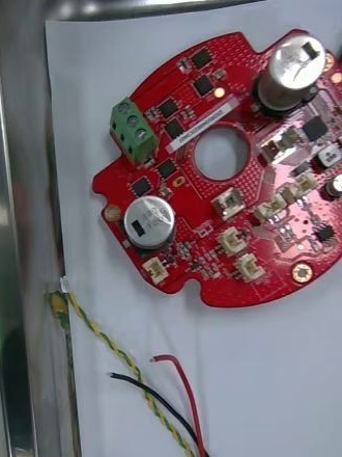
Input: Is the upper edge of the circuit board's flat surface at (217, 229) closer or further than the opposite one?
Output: Further.
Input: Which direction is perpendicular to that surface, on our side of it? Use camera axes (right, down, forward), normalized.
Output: (0.04, -0.16, -0.99)
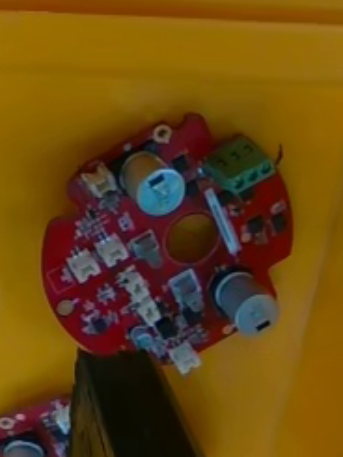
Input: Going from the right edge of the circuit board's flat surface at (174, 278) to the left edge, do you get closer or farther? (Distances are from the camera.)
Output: Closer.
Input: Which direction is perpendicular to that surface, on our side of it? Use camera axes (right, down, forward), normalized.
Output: (0.44, 0.46, -0.77)
